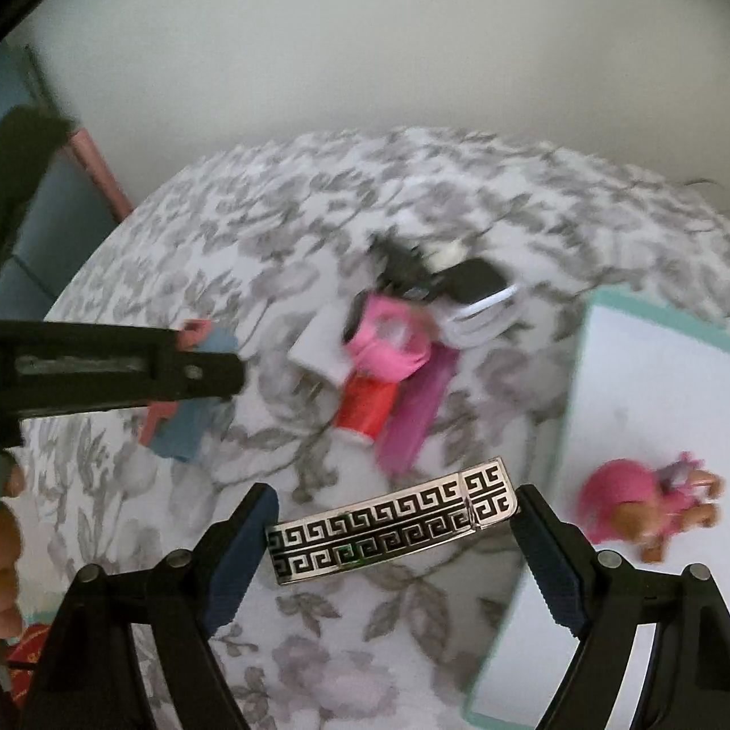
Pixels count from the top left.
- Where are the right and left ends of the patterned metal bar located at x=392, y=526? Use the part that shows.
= x=511, y=482 and x=269, y=559
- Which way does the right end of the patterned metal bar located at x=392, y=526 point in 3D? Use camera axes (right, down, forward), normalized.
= [0.96, -0.29, 0.06]
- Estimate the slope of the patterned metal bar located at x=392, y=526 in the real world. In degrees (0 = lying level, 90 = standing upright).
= 8 deg
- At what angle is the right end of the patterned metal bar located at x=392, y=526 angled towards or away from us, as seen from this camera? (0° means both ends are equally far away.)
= 0 deg
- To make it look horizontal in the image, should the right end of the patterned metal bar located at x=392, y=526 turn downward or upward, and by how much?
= turn it 18 deg downward
